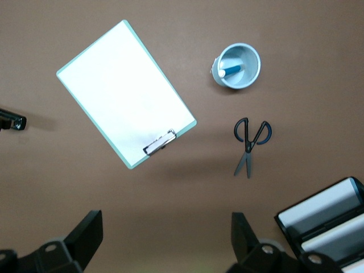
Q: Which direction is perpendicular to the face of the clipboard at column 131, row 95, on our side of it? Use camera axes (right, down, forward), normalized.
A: (-0.01, 0.17, -0.98)
